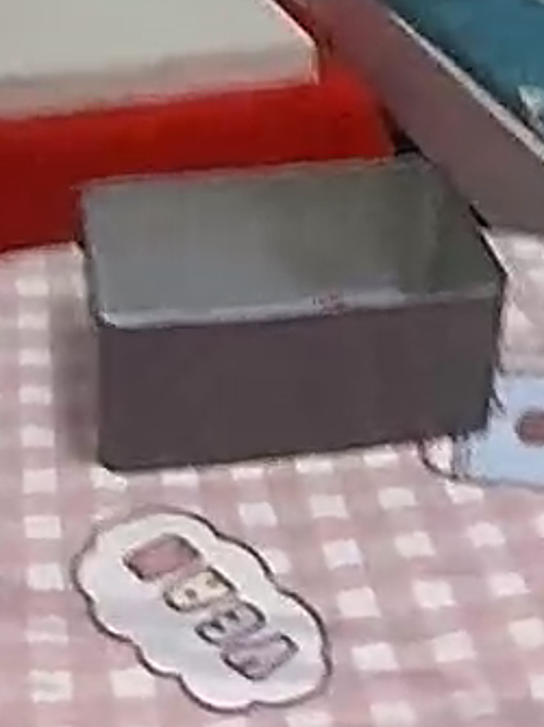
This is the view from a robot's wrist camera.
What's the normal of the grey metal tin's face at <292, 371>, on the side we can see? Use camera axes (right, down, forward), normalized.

(0.19, 0.60, -0.78)

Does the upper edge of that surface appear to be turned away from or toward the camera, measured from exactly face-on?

Toward.

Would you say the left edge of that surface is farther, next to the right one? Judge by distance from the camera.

No.

